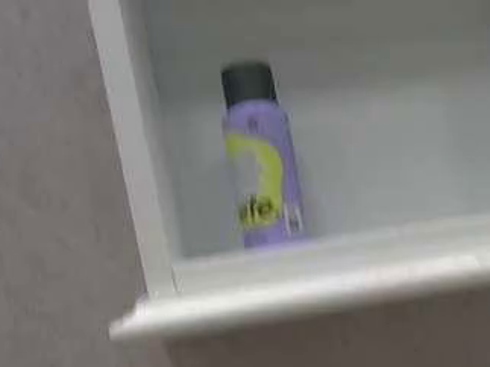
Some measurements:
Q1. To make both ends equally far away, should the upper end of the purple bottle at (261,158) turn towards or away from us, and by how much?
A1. turn it towards us by 17°

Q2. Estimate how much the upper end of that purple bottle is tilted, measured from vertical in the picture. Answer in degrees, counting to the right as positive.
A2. -10

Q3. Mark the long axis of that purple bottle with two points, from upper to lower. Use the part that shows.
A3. (244,63) and (277,245)

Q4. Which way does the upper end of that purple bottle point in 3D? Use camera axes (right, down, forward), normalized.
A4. (-0.15, -0.96, 0.25)

